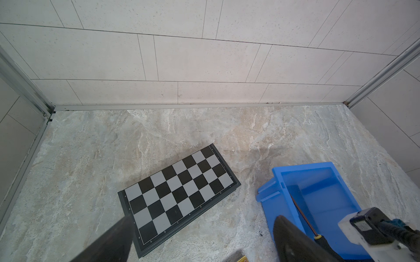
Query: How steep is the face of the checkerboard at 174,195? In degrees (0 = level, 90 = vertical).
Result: 0 degrees
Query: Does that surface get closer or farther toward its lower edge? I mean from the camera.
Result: closer
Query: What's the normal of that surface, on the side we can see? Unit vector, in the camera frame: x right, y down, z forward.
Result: (0.17, -0.58, -0.80)
